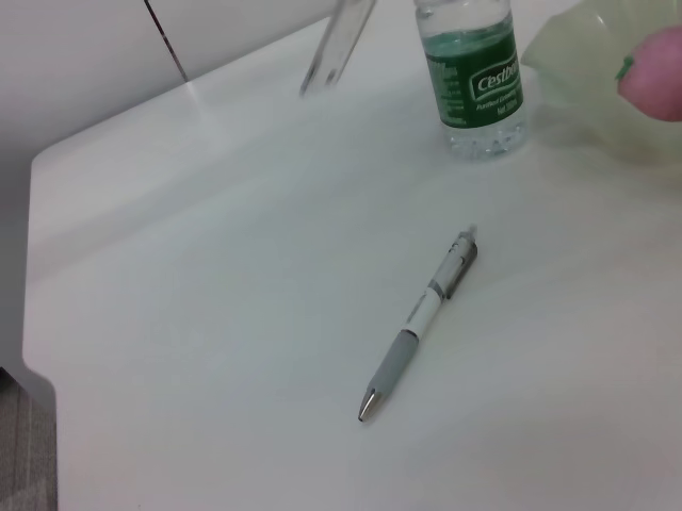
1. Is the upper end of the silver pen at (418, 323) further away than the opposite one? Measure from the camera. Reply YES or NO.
YES
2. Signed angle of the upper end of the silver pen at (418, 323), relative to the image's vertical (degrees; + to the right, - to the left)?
32
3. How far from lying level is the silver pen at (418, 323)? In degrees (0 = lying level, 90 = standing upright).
0°
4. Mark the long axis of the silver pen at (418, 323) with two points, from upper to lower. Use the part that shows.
(478, 228) and (359, 420)
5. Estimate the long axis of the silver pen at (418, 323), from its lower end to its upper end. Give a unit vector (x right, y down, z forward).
[0.51, -0.65, 0.57]
